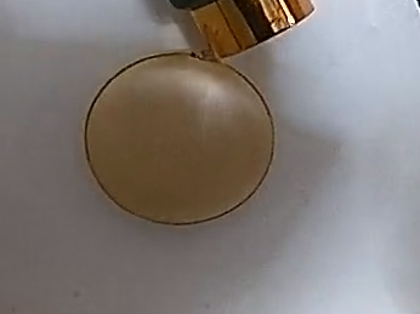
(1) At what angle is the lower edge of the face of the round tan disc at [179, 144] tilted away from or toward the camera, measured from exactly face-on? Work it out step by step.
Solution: Normal (right, down, forward): [0.04, 0.28, -0.96]
Result: 15° away from the camera
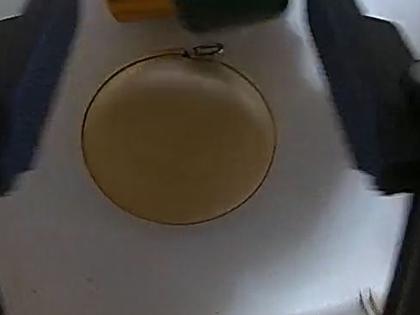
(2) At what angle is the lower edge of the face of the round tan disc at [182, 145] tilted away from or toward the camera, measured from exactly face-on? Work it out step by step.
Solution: Normal (right, down, forward): [0.06, 0.41, -0.91]
Result: 23° away from the camera
